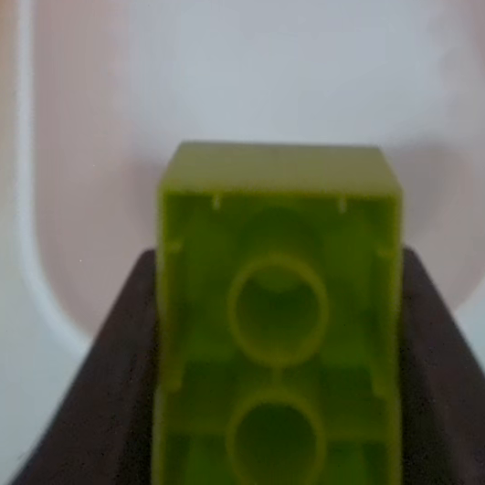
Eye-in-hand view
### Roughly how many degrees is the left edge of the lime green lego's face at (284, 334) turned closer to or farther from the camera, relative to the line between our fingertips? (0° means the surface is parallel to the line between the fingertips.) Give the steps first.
Normal (right, down, forward): x=-0.09, y=0.33, z=-0.94
Line between the fingertips: x=1.00, y=0.00, z=-0.02
Result: 4 degrees farther from the camera

